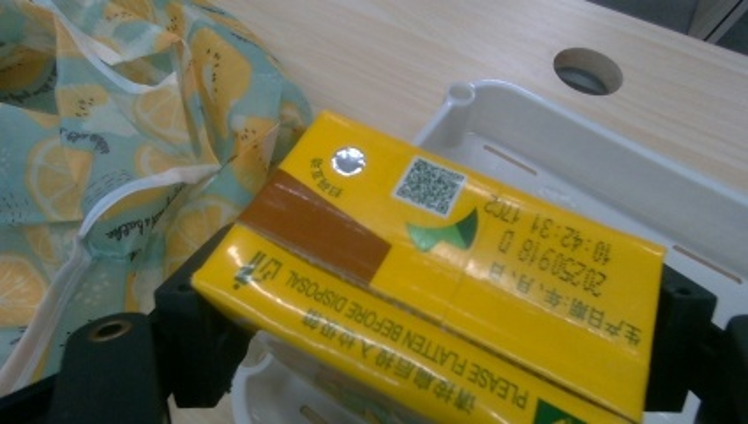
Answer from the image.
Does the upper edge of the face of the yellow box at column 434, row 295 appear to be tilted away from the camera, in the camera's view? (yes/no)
yes

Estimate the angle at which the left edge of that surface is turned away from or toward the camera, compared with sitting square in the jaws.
0°

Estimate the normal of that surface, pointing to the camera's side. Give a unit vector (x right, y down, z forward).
(0.01, -0.47, -0.88)

